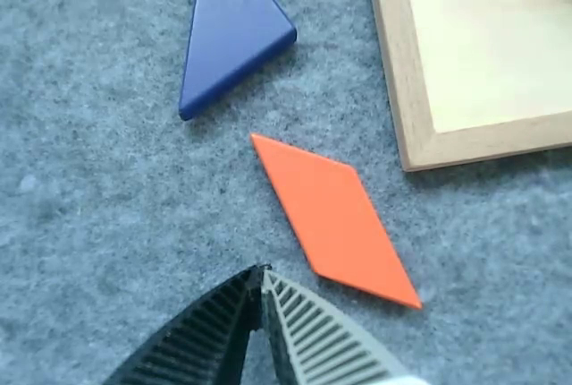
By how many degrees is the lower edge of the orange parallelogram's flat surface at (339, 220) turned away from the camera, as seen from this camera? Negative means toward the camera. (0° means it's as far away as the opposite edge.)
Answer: -2
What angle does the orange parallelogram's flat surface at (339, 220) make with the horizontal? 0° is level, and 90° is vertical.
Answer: 2°
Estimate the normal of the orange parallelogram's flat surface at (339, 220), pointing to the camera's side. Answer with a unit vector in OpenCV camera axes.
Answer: (-0.03, -0.11, -0.99)
